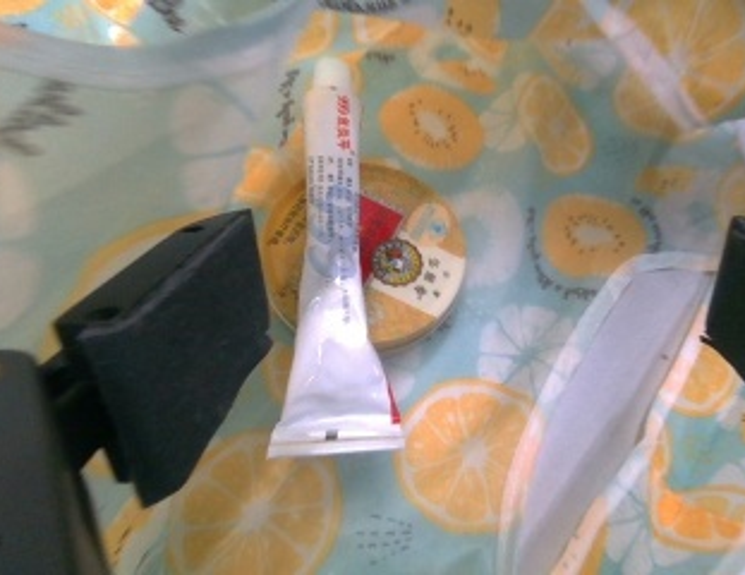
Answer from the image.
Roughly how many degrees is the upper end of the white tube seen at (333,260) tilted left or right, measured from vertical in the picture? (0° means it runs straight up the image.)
2° left
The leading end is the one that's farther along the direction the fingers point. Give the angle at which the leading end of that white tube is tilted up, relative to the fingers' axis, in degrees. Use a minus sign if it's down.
53
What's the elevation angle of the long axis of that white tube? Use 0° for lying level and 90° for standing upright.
6°
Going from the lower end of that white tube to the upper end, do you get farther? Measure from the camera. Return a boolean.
True
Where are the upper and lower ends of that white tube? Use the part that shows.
(328,58) and (339,453)
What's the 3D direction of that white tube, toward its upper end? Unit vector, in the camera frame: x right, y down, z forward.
x=-0.05, y=-0.94, z=0.34
